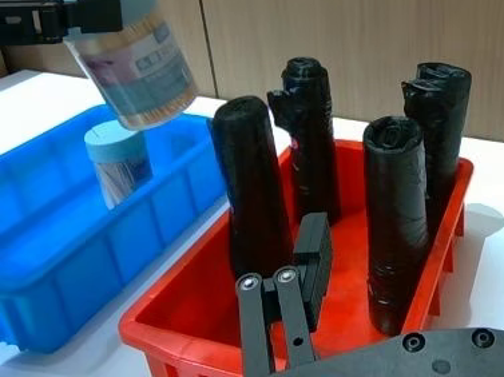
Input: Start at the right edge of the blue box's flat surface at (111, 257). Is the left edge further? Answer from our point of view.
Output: No.
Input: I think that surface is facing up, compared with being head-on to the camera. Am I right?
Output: No.
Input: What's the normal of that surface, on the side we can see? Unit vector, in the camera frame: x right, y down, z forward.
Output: (0.85, 0.24, -0.47)
